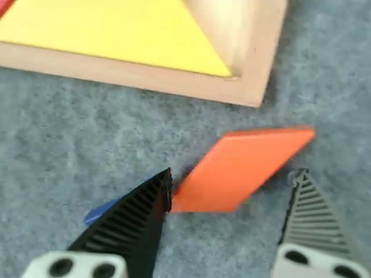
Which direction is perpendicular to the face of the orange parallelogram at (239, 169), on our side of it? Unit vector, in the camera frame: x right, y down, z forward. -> (-0.14, 0.42, -0.90)
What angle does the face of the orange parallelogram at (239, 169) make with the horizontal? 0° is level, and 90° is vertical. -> 3 degrees
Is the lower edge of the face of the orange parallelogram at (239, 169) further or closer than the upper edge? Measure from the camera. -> Further
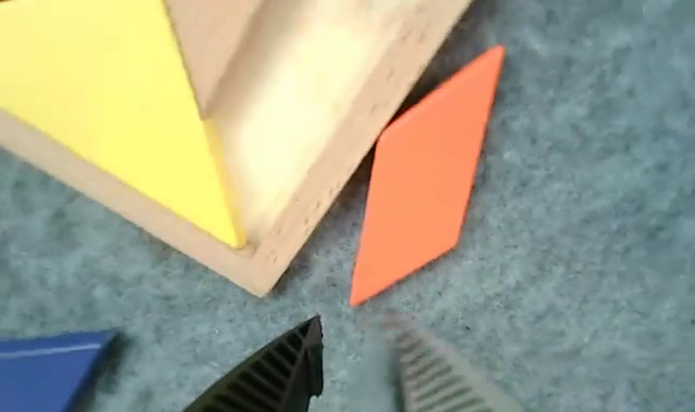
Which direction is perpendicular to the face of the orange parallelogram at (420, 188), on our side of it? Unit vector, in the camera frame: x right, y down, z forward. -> (-0.03, 0.32, -0.95)
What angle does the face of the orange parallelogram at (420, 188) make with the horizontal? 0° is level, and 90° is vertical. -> 2 degrees
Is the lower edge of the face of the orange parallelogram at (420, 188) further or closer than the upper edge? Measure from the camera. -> Further
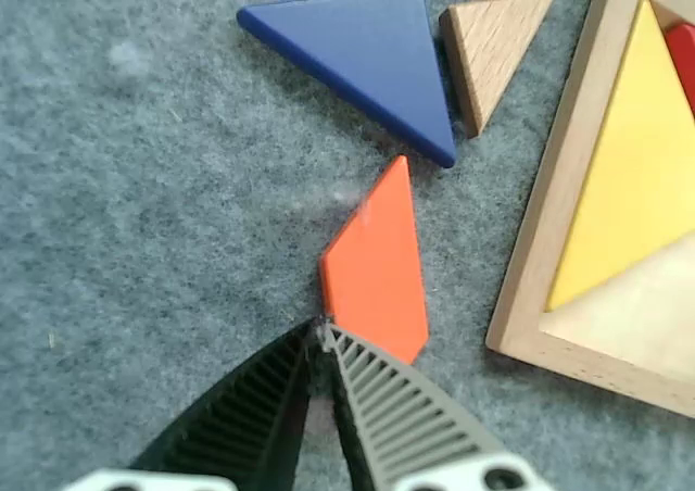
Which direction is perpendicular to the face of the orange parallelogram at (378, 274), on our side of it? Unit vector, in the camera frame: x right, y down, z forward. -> (0.26, 0.00, -0.97)
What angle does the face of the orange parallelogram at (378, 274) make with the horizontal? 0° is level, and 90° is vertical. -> 1 degree
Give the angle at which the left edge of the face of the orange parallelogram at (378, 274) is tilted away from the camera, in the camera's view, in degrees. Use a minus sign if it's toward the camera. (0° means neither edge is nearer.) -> -19
